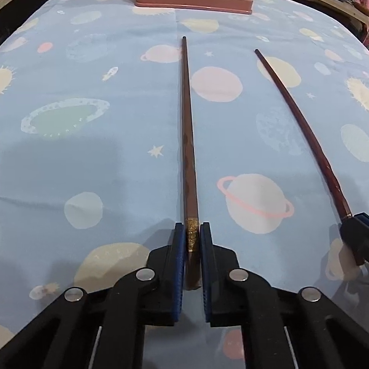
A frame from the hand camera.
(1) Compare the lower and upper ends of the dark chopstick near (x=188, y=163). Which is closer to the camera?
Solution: the lower end
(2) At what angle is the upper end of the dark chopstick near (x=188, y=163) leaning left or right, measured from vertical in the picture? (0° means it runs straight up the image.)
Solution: 2° left
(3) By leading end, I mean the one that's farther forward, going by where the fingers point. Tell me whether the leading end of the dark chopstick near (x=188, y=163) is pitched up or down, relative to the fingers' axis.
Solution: up
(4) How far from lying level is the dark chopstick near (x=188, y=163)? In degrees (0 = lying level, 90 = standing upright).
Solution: 2°
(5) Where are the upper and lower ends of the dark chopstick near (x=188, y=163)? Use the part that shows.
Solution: (x=184, y=36) and (x=194, y=289)
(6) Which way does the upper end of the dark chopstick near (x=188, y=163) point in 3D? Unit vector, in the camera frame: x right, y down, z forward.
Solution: x=-0.02, y=-0.89, z=0.46
